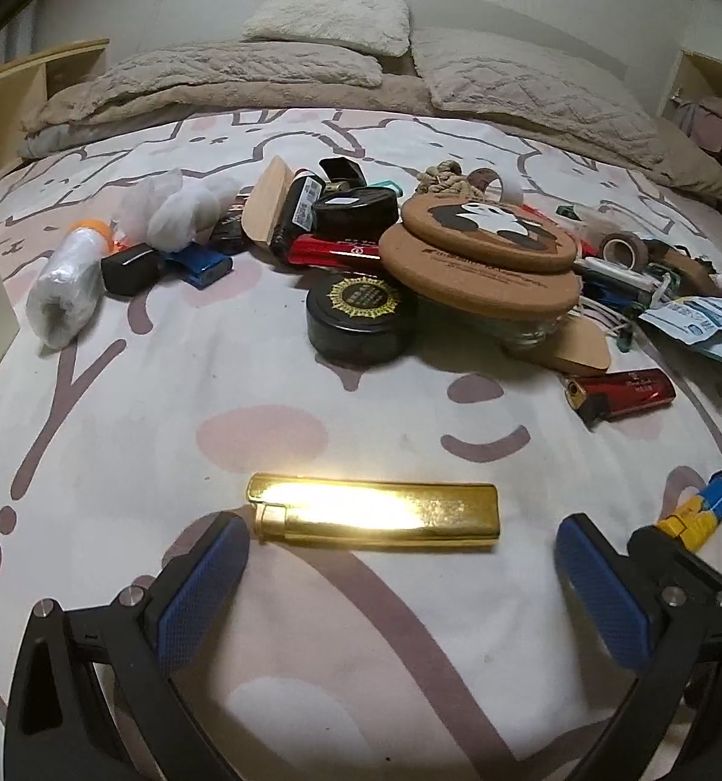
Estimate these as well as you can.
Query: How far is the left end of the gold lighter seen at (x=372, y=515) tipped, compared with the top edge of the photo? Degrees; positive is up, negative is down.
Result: 2
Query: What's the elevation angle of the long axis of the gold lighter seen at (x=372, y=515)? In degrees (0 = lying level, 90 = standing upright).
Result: 2°
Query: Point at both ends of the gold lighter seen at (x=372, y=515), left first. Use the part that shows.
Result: (x=244, y=505) and (x=499, y=516)
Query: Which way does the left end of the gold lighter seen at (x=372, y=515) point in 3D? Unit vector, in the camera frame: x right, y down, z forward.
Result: (-1.00, -0.05, 0.02)
